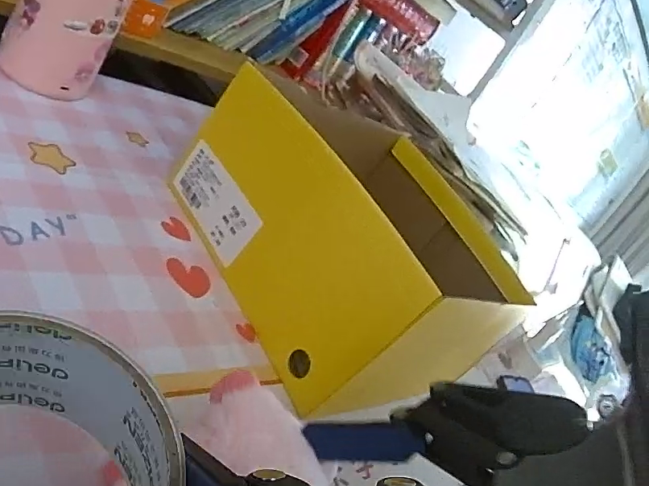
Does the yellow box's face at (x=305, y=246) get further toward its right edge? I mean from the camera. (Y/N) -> N
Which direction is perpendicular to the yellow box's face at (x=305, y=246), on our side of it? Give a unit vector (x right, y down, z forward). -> x=-0.57, y=-0.09, z=-0.82
